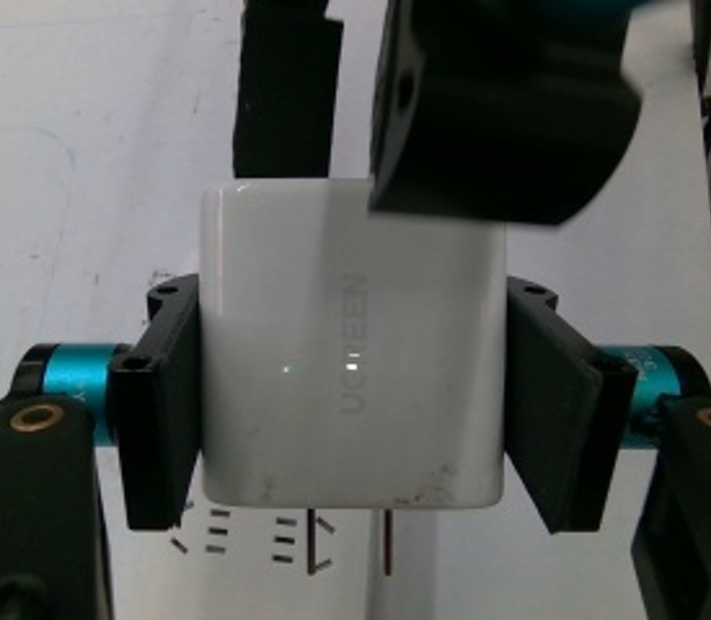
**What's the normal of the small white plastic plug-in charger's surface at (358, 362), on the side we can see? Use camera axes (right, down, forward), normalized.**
x=0.04, y=0.03, z=-1.00

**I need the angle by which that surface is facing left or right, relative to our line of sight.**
3 deg right

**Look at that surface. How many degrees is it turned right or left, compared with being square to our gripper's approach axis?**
4 deg left

